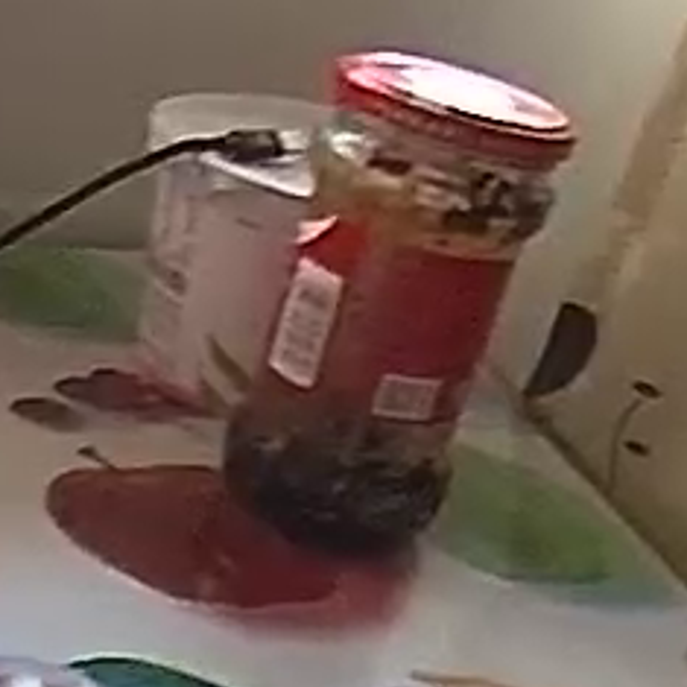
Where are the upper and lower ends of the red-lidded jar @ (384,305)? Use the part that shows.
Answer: (459,63) and (312,550)
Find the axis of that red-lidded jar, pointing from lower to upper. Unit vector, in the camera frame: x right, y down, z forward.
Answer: x=0.25, y=-0.91, z=-0.33
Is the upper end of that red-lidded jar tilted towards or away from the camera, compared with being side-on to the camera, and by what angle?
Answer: Towards by 18°.
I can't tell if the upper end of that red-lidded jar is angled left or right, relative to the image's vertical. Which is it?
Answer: Right.
